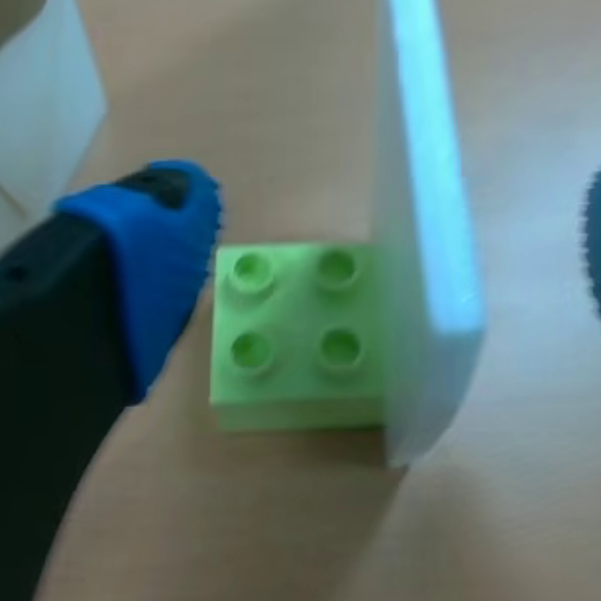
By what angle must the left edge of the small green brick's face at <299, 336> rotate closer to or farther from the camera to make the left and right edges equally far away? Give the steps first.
Normal (right, down, forward): x=-0.02, y=-0.33, z=-0.94
Result: Turn it closer to the camera by 1°
